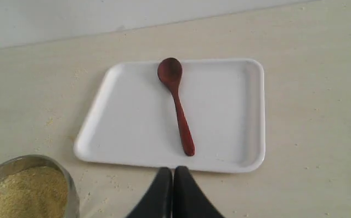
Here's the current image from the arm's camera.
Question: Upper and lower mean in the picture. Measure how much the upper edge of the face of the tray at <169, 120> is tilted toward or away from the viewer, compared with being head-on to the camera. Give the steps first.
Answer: Normal (right, down, forward): x=-0.20, y=-0.61, z=-0.77
Result: away from the viewer by 36°

